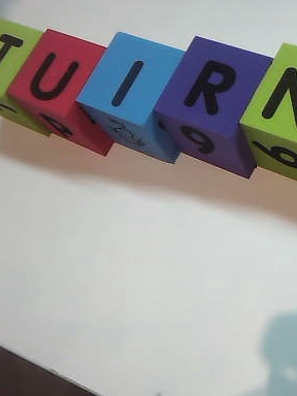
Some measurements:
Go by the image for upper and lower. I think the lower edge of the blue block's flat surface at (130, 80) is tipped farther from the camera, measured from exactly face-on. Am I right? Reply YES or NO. NO
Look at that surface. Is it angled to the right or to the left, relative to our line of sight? Left
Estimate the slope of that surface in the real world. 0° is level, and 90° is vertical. 0°
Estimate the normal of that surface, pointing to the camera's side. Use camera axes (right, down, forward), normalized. (-0.38, -0.37, -0.85)
